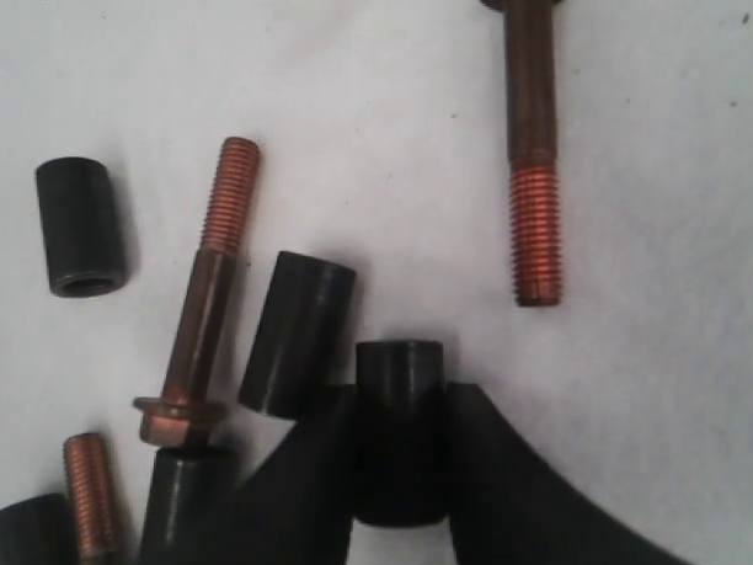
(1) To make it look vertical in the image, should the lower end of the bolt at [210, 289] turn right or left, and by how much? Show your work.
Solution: Ends: lower [173, 447]; upper [243, 138]
Result: Turn it 13 degrees right
